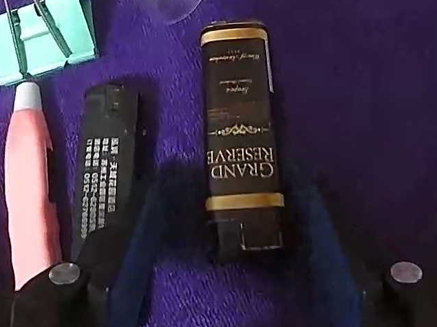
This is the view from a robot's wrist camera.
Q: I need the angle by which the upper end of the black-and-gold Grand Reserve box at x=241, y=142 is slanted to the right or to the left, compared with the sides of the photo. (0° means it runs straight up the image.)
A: Left by 3 deg.
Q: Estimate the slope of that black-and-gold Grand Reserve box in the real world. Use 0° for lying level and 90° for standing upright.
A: 1 deg.
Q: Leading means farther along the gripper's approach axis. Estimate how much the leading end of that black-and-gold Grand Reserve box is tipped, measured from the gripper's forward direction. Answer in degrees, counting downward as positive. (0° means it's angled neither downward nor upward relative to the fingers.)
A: -50
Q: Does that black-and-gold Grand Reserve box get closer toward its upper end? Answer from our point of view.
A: No.
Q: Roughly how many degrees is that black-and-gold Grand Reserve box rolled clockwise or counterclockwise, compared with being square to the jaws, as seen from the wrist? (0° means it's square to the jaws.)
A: CCW by 3 deg.
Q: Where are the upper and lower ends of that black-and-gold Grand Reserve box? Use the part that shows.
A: x=234, y=22 and x=247, y=261
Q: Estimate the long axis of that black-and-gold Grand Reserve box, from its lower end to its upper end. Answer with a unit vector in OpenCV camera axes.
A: [-0.03, -0.97, 0.24]
